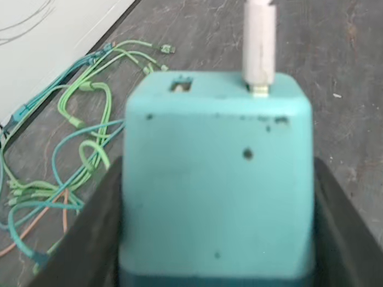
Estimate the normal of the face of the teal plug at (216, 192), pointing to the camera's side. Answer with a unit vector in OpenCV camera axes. [-0.09, 0.34, -0.94]
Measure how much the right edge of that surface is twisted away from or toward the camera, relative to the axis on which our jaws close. 2° toward the camera
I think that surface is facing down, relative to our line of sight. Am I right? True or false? True
